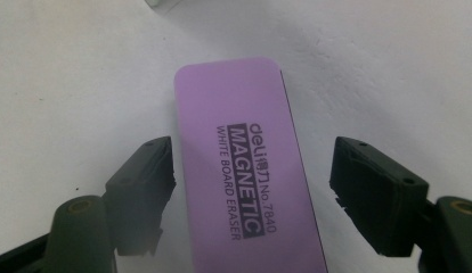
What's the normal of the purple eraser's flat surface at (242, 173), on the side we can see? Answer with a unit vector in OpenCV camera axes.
x=0.05, y=-0.26, z=-0.97
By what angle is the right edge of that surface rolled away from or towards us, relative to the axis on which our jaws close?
Away by 1°.
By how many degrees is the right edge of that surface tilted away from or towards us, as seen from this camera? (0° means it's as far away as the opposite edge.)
Away by 4°.
